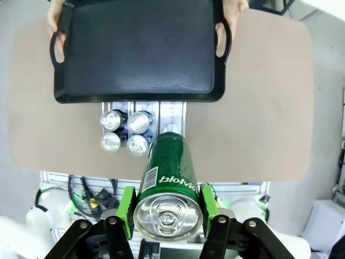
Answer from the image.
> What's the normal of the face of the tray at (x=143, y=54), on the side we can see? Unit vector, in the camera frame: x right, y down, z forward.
[-0.02, 0.13, -0.99]
